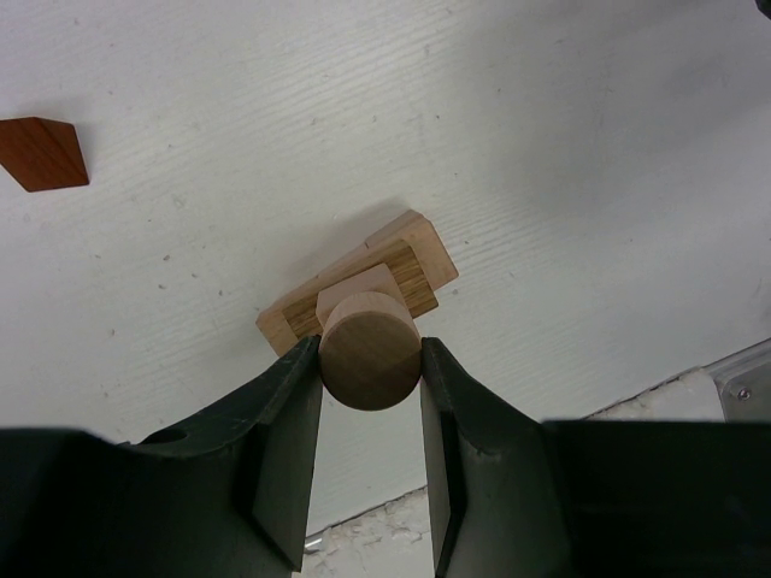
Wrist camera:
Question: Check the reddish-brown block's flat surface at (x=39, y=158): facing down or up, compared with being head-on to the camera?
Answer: down

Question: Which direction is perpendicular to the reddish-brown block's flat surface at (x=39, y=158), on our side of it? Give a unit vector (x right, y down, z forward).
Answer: [0.20, 0.77, -0.61]

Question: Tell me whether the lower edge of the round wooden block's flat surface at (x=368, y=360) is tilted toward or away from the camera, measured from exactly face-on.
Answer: away

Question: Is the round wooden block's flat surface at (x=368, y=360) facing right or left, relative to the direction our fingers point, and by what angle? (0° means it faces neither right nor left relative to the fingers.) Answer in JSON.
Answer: {"direction": "right", "degrees": 3}

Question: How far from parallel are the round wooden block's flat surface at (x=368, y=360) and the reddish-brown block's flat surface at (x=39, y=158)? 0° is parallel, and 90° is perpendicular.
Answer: 42 degrees

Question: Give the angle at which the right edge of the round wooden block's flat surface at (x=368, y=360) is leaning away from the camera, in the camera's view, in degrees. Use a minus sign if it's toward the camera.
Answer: 0

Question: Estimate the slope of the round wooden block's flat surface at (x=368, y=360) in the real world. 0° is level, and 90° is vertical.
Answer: 5 degrees

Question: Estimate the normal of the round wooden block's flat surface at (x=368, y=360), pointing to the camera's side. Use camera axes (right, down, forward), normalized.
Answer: [0.04, 0.17, -0.98]

